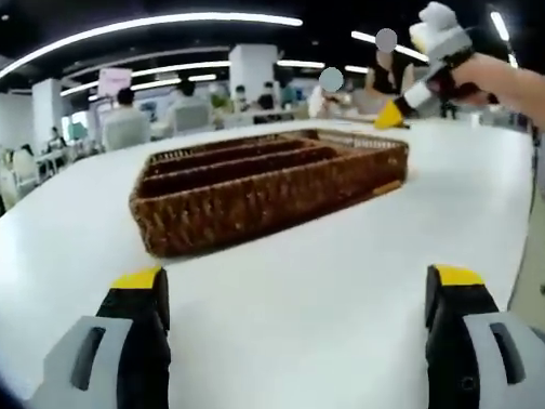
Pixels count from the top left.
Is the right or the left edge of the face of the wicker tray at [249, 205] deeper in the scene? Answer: Right
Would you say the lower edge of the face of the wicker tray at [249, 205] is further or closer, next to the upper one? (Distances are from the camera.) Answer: Further
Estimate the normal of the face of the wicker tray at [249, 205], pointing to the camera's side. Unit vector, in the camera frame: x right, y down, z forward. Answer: (0.43, 0.32, -0.84)
